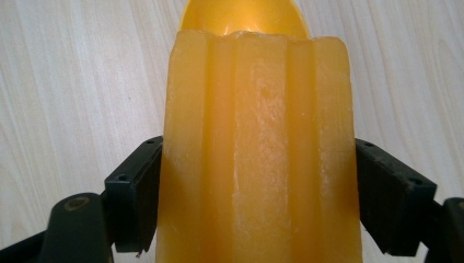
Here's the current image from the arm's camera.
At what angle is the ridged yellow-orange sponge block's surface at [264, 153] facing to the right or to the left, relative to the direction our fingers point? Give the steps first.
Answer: Normal (right, down, forward): (0.02, -0.11, -0.99)
Fingers: (-0.01, -0.31, 0.95)
Result: 0°
